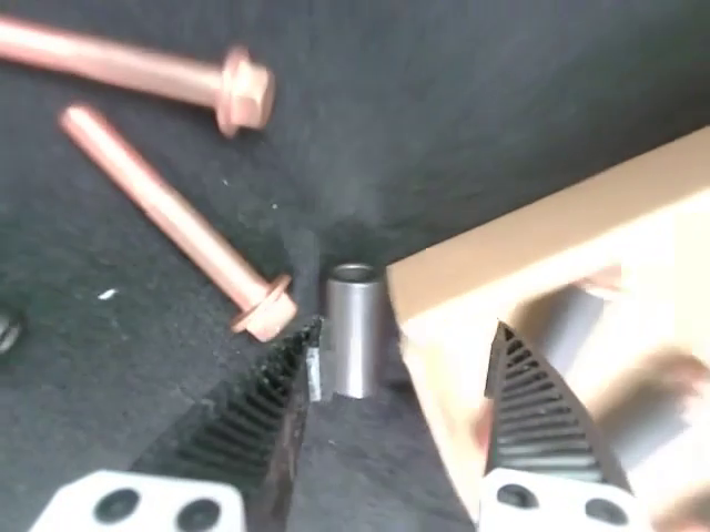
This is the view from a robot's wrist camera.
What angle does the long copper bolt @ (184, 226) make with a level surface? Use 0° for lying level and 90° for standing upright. 10°
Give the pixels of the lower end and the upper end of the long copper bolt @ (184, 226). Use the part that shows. (283, 327) and (68, 107)
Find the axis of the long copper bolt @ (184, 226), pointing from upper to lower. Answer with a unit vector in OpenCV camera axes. (0.68, 0.72, 0.11)
